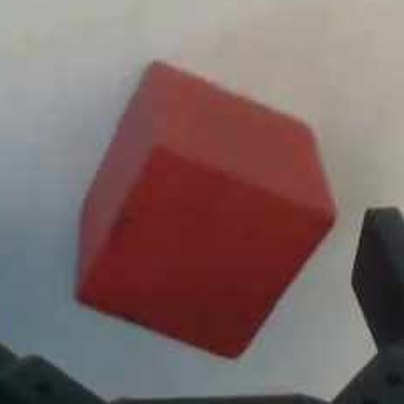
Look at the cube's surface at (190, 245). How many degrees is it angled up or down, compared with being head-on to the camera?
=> down by 31 deg
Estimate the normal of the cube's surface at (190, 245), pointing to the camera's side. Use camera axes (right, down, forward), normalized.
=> x=0.02, y=0.49, z=-0.87
